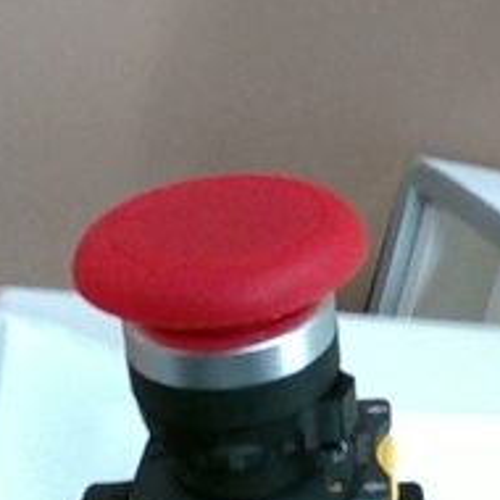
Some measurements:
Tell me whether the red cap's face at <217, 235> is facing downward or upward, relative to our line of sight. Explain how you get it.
Normal (right, down, forward): [-0.09, -0.86, -0.50]
Result: upward
